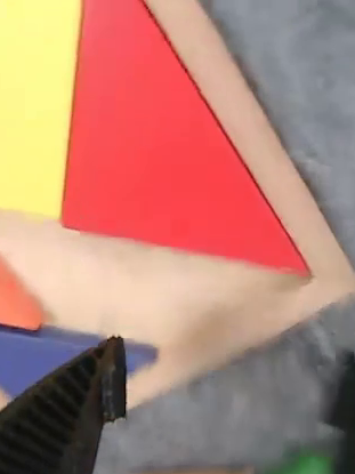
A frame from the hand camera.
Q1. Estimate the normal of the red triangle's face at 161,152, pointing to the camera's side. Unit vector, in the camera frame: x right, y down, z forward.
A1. [-0.02, 0.37, -0.93]

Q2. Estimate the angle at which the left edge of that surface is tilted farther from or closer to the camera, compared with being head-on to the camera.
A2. 3 degrees farther from the camera

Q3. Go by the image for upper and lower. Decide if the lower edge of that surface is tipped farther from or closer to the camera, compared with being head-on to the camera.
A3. farther from the camera

